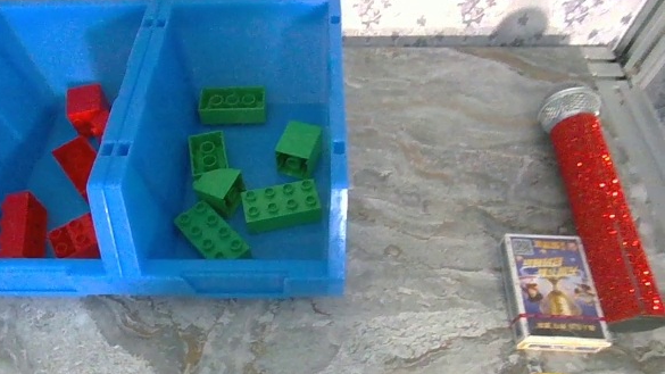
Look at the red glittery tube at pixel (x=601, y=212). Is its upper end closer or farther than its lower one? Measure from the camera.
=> Farther
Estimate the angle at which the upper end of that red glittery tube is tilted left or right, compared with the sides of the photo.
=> 19 deg left
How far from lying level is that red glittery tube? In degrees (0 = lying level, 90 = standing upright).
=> 1 deg
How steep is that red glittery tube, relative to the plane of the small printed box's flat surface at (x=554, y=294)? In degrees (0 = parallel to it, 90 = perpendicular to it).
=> 2 deg
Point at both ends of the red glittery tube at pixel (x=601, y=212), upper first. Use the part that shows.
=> (x=566, y=109) and (x=638, y=320)
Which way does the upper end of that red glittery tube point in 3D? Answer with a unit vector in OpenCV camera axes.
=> x=0.00, y=-0.82, z=0.57
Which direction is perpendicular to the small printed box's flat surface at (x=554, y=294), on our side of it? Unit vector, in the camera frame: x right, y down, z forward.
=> x=0.02, y=-0.60, z=-0.80
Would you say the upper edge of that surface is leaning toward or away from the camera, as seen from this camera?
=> Away
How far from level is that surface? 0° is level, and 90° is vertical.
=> 1 deg
